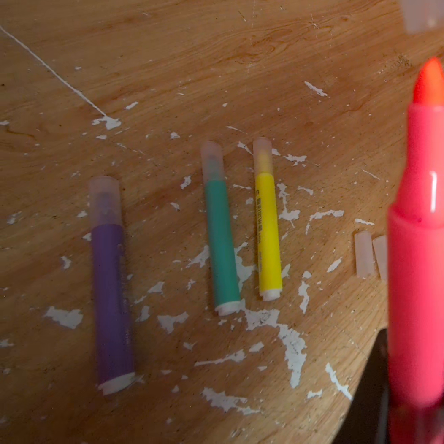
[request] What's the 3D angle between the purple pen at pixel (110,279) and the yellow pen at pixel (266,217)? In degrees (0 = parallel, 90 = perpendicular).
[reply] 9 deg
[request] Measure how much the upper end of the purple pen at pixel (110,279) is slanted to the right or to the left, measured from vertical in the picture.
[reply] Left by 3 deg
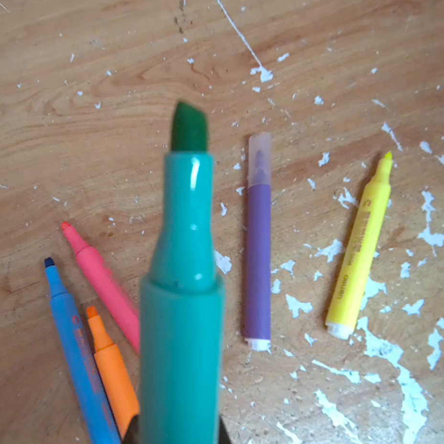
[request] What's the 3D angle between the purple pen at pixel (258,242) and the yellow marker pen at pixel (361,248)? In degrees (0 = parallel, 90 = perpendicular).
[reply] 18 deg
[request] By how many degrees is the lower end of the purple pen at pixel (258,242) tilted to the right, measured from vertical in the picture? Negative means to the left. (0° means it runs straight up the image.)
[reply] -1
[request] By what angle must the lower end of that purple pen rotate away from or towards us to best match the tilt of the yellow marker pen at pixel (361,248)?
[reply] Turn it towards us by 4 deg
